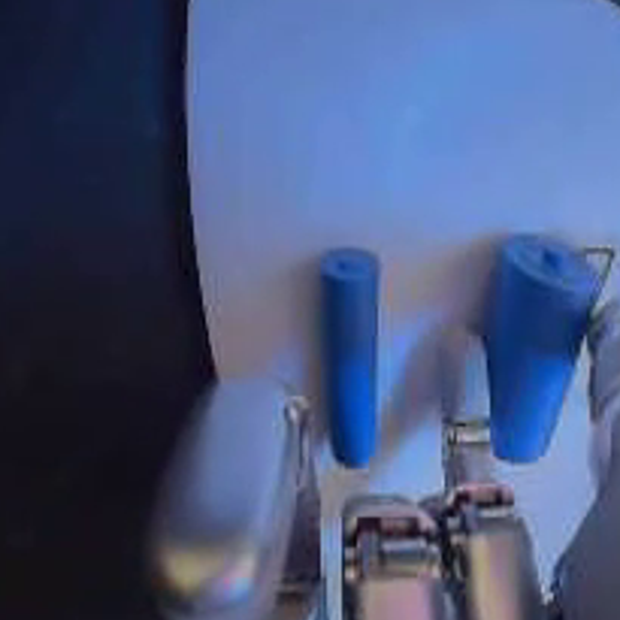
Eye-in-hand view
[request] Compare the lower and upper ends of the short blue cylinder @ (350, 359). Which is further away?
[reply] the lower end
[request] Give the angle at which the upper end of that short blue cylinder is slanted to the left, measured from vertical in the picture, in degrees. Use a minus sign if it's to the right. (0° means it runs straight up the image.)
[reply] 2
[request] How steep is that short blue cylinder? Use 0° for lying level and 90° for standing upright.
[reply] 1 deg
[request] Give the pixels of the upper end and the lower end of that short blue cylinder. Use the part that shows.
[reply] (349, 248) and (356, 467)
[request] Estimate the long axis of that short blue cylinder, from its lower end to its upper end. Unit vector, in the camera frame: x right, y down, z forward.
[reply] x=-0.08, y=-0.86, z=-0.50
